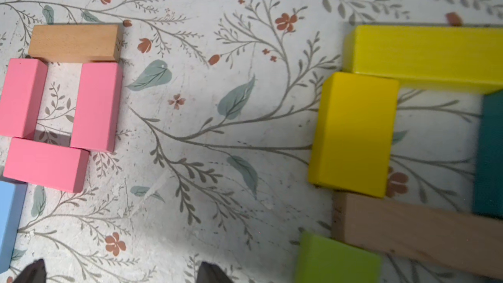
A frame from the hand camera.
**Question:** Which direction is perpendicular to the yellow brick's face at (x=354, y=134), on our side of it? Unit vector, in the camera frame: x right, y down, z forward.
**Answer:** [0.18, -0.17, -0.97]

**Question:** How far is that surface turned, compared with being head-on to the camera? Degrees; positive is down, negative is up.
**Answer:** -12

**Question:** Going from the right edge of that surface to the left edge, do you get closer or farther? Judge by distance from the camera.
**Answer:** closer

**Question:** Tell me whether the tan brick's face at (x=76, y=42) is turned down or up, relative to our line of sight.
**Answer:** up

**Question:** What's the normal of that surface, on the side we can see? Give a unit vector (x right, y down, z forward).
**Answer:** [0.18, -0.14, -0.97]

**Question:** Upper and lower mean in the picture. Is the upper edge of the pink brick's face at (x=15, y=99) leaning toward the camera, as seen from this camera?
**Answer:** no

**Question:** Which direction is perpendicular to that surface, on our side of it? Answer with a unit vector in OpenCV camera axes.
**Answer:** [0.19, -0.15, -0.97]

